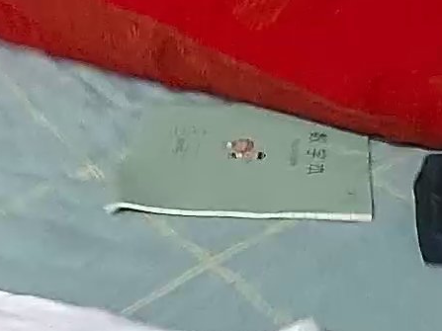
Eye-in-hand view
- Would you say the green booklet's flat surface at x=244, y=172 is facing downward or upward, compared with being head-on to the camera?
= upward
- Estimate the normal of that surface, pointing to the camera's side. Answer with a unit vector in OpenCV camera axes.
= x=-0.06, y=-0.84, z=-0.53
